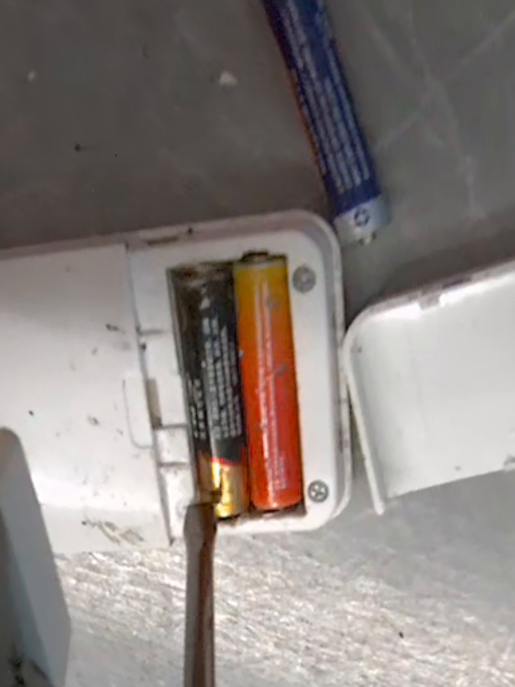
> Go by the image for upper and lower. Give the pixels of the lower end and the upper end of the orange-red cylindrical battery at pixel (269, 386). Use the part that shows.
(277, 511) and (260, 251)
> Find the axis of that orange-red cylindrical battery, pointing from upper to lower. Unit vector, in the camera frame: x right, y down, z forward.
[0.09, 0.97, 0.21]
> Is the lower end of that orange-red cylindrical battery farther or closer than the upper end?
farther
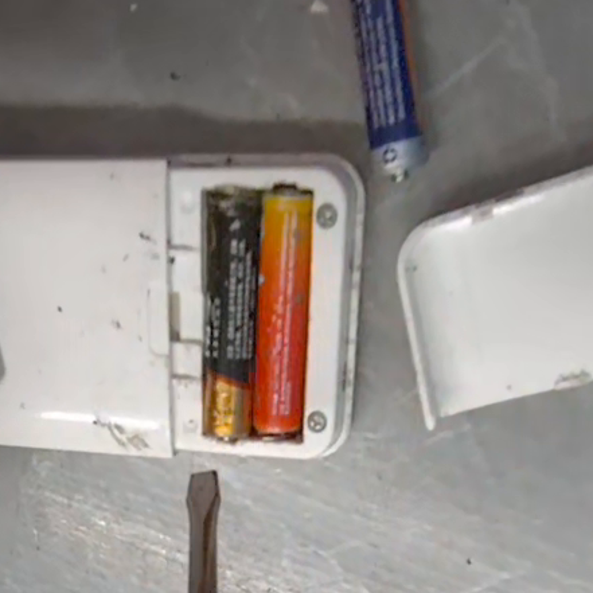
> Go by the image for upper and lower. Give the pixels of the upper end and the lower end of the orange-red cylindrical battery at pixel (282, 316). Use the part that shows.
(288, 186) and (276, 438)
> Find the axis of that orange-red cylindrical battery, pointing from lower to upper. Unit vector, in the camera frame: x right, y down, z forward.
[0.05, -0.99, -0.13]
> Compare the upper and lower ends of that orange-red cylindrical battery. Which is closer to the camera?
upper
